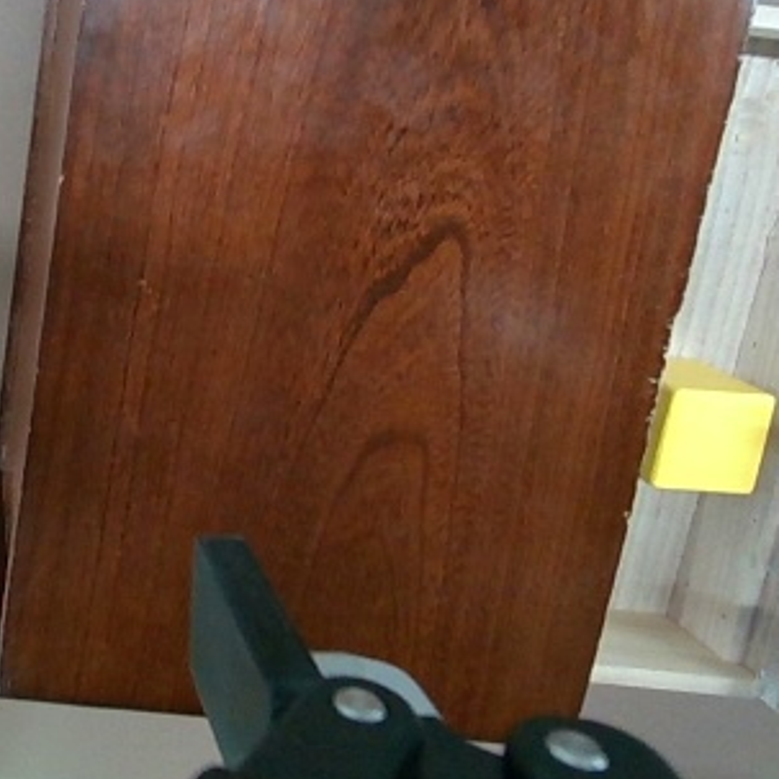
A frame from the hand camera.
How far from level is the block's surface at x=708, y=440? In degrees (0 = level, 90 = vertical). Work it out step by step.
Normal (right, down, forward): x=0.41, y=0.34, z=-0.85
Up: x=0.37, y=0.35, z=-0.86
Result: 2 degrees

